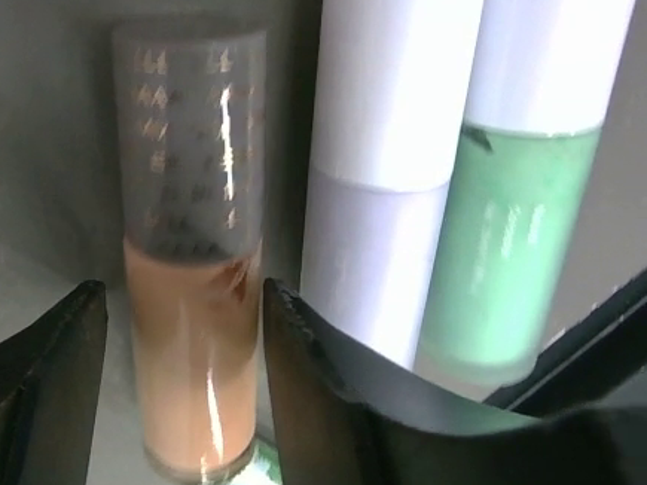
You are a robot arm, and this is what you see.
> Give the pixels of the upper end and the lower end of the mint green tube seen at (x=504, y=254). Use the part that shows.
(x=535, y=122) and (x=474, y=384)
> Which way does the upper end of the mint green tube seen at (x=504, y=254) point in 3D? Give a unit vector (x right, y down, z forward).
(0.04, -0.84, -0.54)
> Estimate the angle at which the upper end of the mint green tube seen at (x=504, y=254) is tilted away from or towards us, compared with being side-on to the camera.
33 degrees towards us.
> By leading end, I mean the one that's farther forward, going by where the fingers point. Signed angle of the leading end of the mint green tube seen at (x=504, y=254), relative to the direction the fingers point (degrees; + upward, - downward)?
70
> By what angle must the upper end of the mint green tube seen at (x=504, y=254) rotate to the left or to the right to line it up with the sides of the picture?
Turn it 13 degrees to the left.
